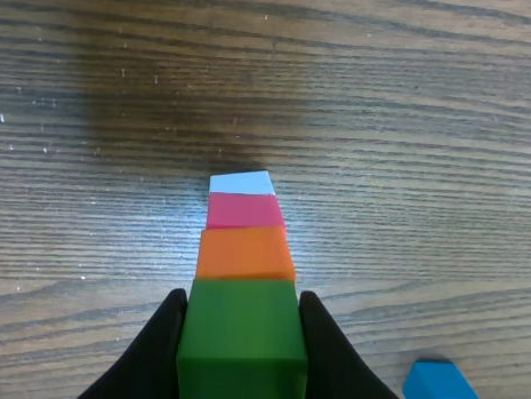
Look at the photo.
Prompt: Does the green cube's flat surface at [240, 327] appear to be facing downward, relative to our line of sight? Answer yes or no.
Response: No.

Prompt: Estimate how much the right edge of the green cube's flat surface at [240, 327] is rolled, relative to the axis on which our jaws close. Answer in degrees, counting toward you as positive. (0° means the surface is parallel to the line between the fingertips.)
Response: 2

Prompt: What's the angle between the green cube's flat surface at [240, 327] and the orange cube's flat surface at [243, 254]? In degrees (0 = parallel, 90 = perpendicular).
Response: 2°.

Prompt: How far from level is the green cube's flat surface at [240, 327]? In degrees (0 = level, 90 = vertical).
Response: 81°.

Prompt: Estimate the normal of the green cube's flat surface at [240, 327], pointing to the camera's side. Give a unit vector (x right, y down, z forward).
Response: x=0.02, y=-0.85, z=-0.52

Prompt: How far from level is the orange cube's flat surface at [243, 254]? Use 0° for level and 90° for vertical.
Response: 83°.

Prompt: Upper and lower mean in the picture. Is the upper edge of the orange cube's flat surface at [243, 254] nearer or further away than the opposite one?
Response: Further away.

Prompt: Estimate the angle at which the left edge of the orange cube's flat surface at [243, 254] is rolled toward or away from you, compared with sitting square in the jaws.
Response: 2° away.

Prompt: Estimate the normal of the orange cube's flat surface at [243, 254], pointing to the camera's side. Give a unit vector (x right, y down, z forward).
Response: x=0.02, y=-0.87, z=-0.50

